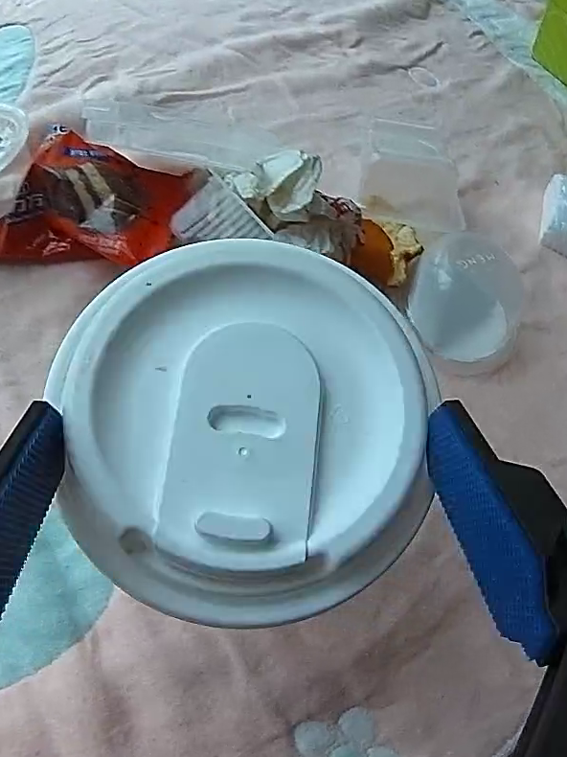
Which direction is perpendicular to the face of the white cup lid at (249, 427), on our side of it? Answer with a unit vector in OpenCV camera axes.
[0.09, -0.35, -0.93]
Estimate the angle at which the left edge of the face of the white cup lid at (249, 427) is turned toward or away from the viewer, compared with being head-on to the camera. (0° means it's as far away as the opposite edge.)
Toward the viewer by 2°
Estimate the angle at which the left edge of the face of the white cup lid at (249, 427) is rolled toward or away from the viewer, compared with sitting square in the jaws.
Toward the viewer by 1°
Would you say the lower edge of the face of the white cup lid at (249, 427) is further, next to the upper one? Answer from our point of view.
No
